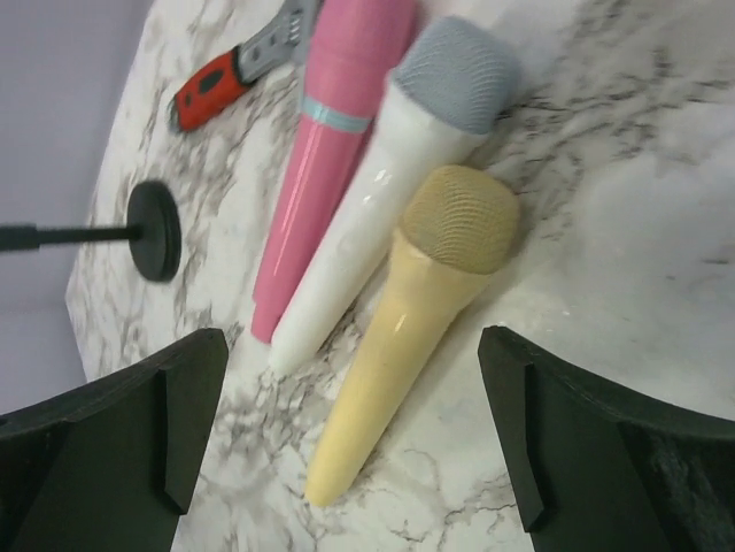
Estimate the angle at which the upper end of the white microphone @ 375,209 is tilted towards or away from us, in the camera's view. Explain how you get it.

Ends: upper 484,29; lower 276,372
Axis, lower to upper (right, down, forward): (0.42, -0.62, -0.66)
Result: Towards by 41°.

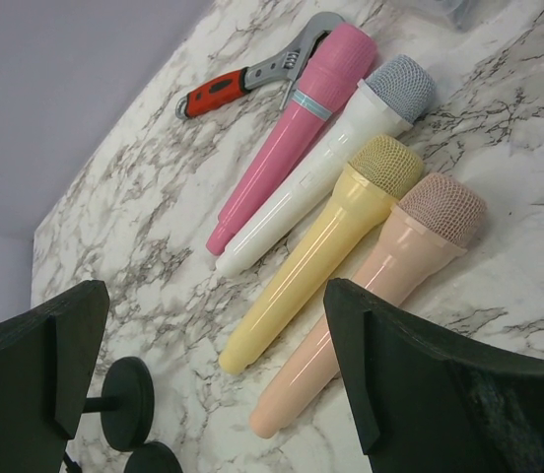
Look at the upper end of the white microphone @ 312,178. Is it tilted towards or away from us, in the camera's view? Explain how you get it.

Ends: upper 416,63; lower 223,275
Axis, lower to upper (right, down, forward): (0.59, -0.63, -0.51)
Result: Towards.

